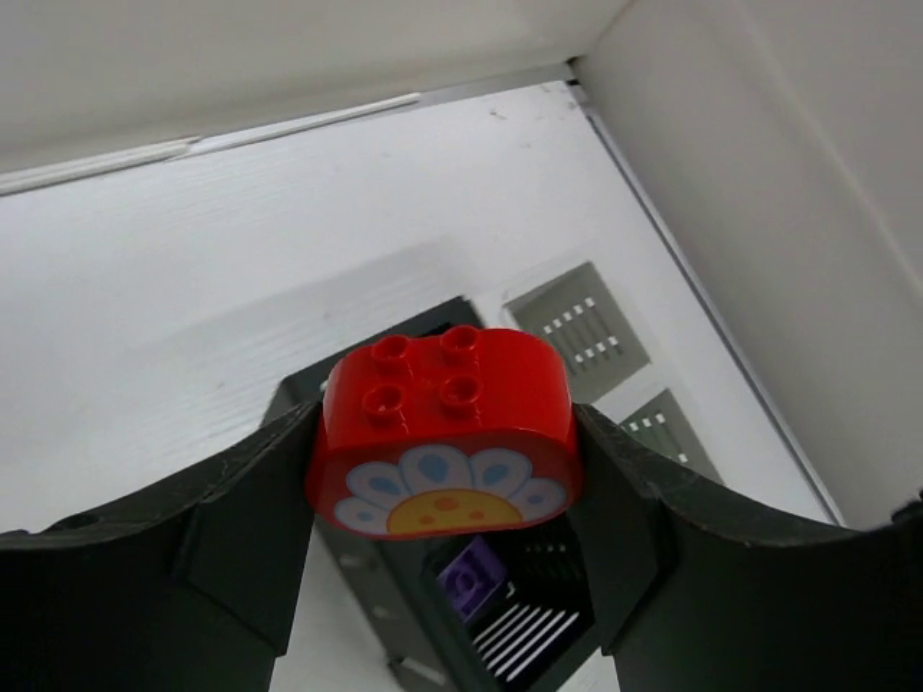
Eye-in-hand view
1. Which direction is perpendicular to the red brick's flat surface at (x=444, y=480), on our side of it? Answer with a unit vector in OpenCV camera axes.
(0.01, 0.69, -0.72)
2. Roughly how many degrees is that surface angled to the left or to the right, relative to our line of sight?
0 deg
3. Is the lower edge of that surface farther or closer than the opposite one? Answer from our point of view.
farther
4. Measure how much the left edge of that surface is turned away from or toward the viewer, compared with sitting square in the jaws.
toward the viewer by 1 deg
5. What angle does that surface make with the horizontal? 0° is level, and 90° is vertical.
66 deg
